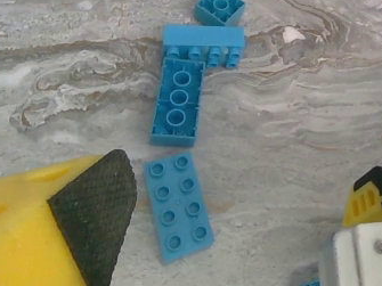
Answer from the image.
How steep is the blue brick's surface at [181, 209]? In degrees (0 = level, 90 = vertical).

1 degree

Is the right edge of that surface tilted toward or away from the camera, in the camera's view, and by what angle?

3 degrees away from the camera

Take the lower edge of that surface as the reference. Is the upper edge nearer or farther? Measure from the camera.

farther

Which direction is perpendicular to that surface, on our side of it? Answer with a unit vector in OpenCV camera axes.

[0.07, -0.35, -0.93]

